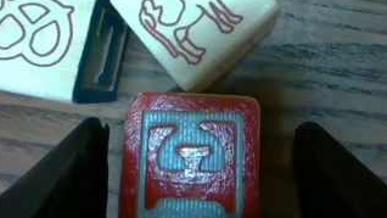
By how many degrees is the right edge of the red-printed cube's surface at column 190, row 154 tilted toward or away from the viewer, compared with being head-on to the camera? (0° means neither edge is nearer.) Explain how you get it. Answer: Normal (right, down, forward): [-0.12, 0.04, -0.99]
Result: 8° toward.
